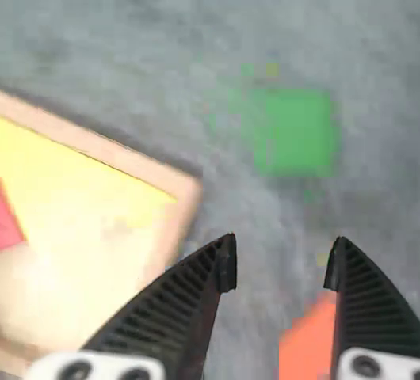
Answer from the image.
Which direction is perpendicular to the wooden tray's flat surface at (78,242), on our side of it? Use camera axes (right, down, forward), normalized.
[-0.09, 0.12, -0.99]
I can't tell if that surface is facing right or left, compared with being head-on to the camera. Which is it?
Left.
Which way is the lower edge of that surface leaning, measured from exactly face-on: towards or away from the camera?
Away from the camera.
